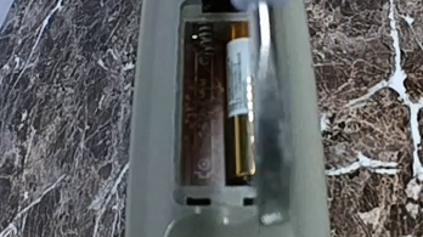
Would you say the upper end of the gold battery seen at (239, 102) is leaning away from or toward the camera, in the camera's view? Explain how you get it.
Ends: upper (238, 22); lower (240, 182)
Axis, lower to upper (right, down, forward): [0.02, -0.91, 0.41]
Result: Away
